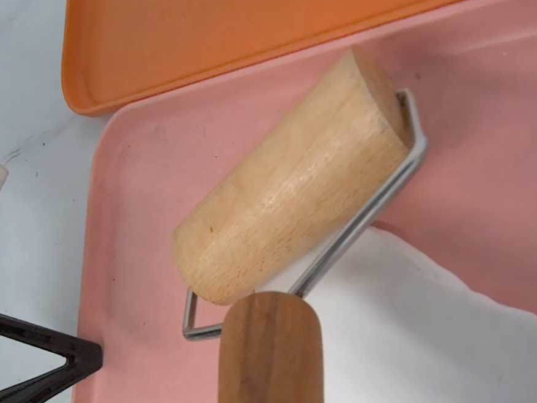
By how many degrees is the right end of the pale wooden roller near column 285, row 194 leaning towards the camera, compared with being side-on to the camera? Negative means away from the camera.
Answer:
27
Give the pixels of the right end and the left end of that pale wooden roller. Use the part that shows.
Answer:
column 394, row 89 and column 189, row 286
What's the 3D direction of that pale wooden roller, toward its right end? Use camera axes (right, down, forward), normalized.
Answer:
x=0.67, y=-0.59, z=-0.44
